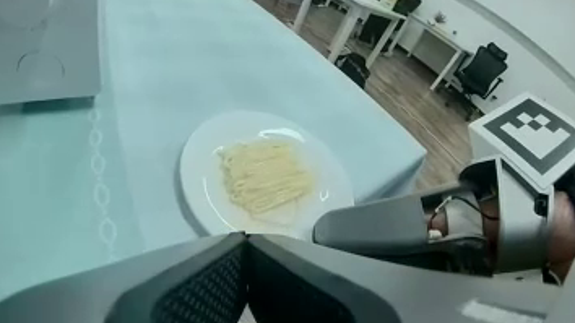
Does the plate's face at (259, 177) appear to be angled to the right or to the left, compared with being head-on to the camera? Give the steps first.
Normal (right, down, forward): x=0.40, y=-0.53, z=-0.75
Result: to the right
